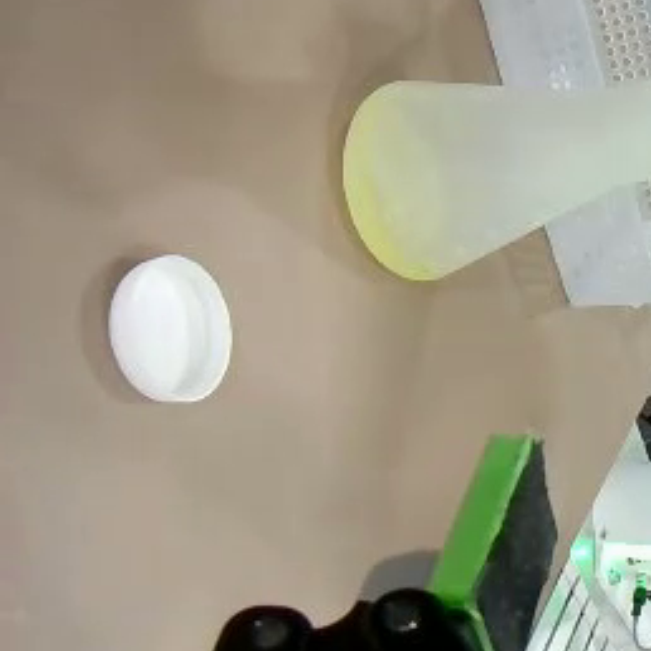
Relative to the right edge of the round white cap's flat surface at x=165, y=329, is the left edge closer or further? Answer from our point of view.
Closer
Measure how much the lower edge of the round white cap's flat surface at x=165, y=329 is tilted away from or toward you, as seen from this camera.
5° toward me
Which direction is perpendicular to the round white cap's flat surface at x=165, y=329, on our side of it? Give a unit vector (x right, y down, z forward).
[0.72, -0.09, -0.69]
